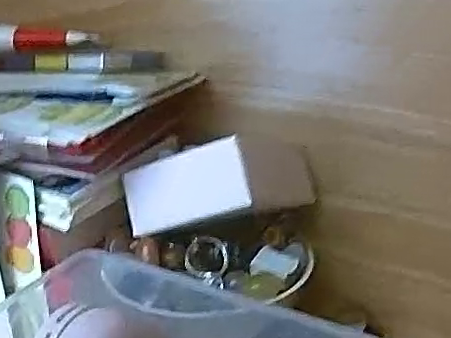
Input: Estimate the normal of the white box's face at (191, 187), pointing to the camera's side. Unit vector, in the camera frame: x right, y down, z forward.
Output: x=-0.52, y=0.05, z=-0.85
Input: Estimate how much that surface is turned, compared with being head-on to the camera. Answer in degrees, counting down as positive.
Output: 6
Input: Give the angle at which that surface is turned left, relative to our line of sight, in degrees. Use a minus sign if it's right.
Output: 35
